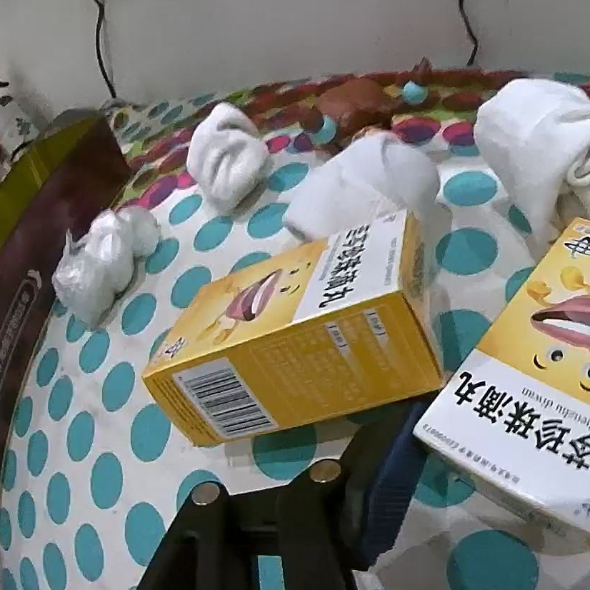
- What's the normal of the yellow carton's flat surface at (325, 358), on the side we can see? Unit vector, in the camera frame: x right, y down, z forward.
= [-0.23, 0.48, -0.85]
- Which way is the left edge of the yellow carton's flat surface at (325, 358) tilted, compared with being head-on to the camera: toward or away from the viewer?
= away
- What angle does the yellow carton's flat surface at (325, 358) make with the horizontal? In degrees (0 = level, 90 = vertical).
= 67 deg
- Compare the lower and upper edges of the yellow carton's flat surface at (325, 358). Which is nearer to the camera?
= upper
